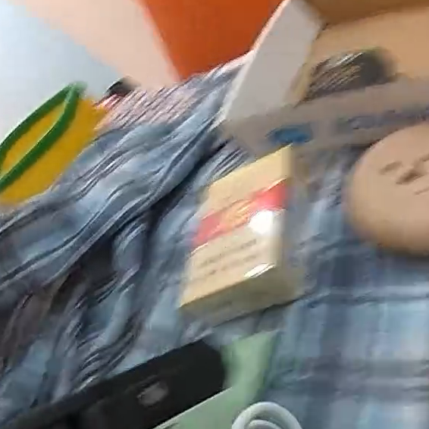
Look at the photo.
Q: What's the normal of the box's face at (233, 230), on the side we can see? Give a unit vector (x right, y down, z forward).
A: x=-0.66, y=-0.59, z=-0.47
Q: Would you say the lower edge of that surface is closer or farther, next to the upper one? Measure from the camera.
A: closer
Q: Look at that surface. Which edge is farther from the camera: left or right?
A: left
